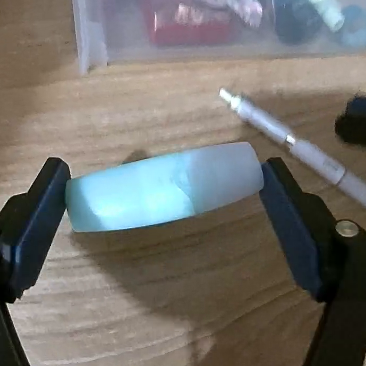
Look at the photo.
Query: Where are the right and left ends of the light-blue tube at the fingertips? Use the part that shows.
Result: (260, 164) and (67, 209)
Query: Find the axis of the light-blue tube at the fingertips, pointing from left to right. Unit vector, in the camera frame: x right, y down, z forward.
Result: [0.96, -0.24, 0.15]
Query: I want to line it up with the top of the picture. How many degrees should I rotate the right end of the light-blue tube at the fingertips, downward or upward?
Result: turn it 13° down
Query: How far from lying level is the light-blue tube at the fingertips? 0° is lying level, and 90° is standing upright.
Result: 6°
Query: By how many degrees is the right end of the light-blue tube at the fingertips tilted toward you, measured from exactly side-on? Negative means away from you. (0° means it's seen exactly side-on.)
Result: -6
